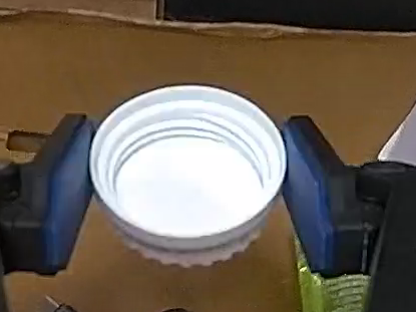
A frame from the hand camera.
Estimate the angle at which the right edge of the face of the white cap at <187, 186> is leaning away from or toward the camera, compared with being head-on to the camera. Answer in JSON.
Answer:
{"direction": "away", "degrees": 1}
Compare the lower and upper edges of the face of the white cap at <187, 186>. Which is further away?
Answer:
the upper edge
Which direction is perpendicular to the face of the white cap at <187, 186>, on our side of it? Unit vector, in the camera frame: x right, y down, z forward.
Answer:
(0.03, -0.50, -0.86)
